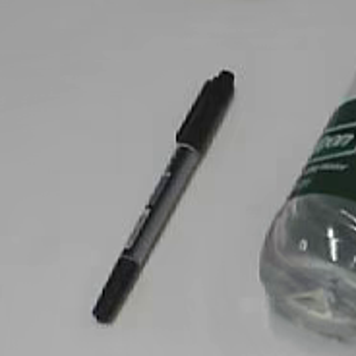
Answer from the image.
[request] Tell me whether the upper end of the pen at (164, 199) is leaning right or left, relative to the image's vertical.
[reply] right
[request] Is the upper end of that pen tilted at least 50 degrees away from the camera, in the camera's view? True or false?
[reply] false
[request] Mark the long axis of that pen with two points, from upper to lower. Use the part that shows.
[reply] (229, 72) and (99, 322)
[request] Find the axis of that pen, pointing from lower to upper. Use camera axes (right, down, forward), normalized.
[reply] (0.40, -0.74, 0.55)
